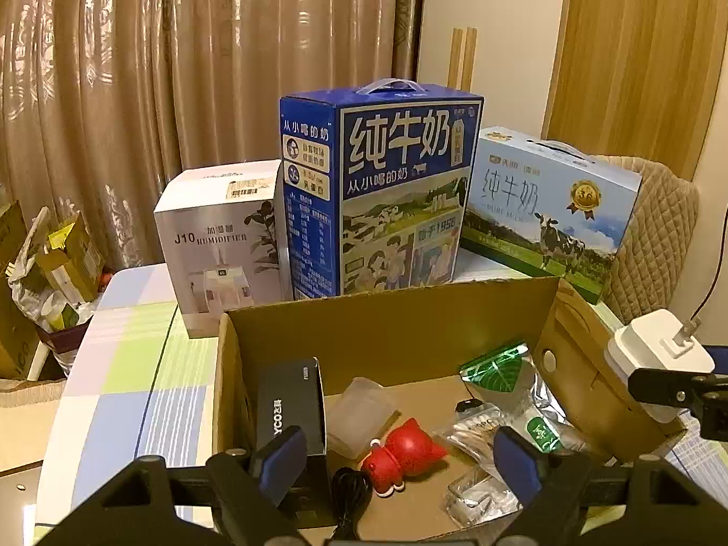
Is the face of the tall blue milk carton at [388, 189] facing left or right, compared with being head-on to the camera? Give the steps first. Normal (right, down, forward): [0.67, 0.41, -0.62]
Result: Right.
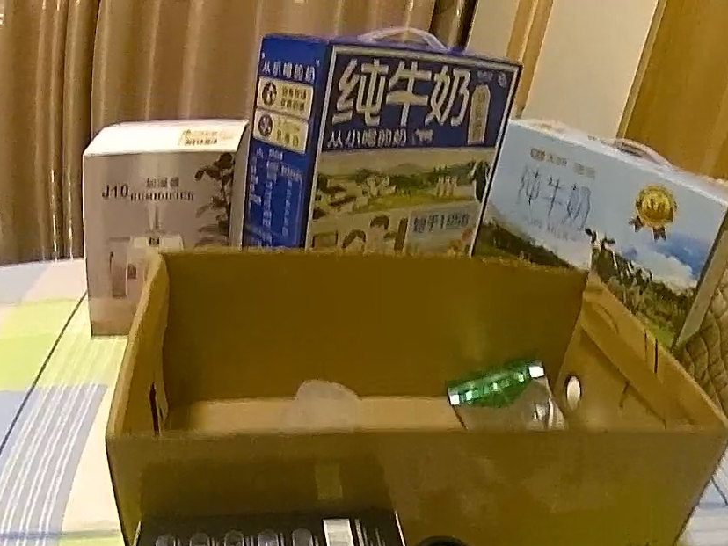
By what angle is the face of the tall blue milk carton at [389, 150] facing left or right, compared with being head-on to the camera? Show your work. Normal (right, down, forward): [0.63, 0.36, -0.69]
Result: Right by 42 degrees.
